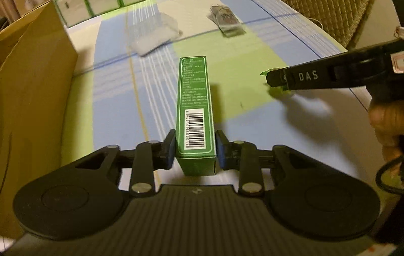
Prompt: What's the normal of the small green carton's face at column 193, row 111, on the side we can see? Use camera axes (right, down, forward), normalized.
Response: x=-0.04, y=-0.49, z=-0.87

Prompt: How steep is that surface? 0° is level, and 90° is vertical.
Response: 3 deg

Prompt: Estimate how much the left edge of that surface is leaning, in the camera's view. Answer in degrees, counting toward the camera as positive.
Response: -5

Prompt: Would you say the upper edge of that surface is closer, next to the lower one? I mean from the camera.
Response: no

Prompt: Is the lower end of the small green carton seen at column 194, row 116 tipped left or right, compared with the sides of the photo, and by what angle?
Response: right by 3 deg

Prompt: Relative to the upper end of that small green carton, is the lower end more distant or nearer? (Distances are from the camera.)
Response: nearer

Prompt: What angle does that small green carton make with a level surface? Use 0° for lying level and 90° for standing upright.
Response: 2 deg

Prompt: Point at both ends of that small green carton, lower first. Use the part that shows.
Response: column 197, row 176 and column 191, row 56

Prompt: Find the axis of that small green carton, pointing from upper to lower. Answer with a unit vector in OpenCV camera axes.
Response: x=0.06, y=0.87, z=-0.48

